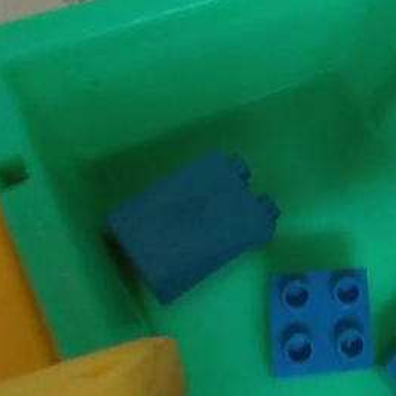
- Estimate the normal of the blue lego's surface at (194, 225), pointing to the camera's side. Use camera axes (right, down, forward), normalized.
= [-0.02, -0.23, -0.97]
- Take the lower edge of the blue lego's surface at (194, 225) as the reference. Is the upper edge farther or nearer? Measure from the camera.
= farther
